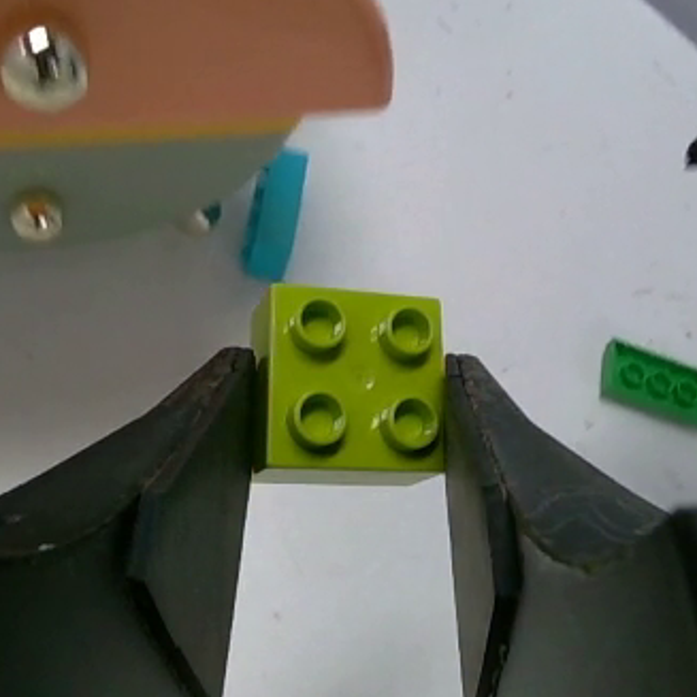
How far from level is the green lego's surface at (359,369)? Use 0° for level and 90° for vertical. 12 deg
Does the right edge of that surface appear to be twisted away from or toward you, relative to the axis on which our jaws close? away
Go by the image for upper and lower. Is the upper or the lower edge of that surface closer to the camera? lower
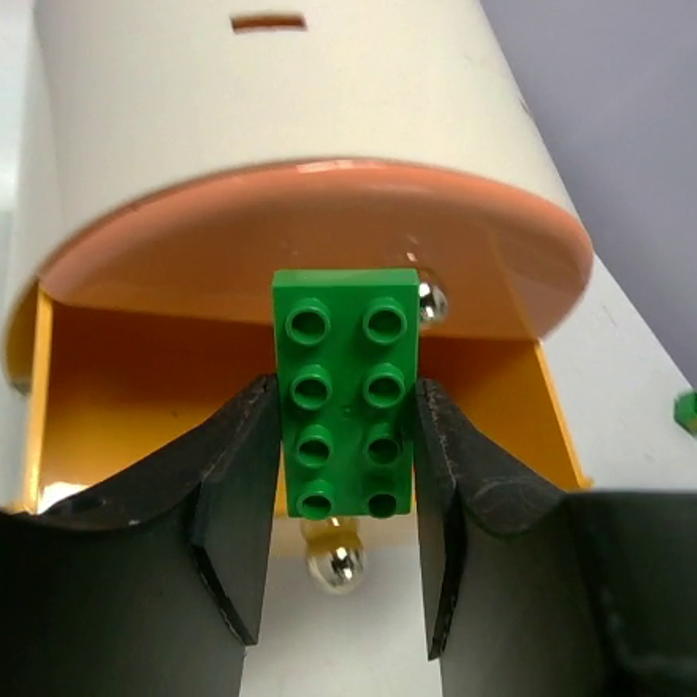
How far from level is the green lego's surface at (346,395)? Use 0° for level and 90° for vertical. 59 deg
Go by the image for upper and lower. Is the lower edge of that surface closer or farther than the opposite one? farther
